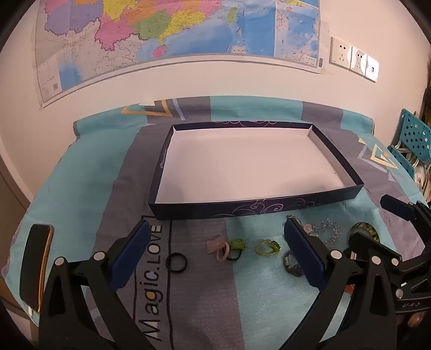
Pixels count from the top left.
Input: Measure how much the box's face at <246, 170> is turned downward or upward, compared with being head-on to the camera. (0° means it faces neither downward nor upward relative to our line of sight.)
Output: 47° upward
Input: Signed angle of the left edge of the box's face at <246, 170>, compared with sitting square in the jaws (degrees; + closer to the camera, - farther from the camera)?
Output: -1
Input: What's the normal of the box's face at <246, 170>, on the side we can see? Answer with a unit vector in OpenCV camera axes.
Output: x=-0.01, y=-0.71, z=-0.70
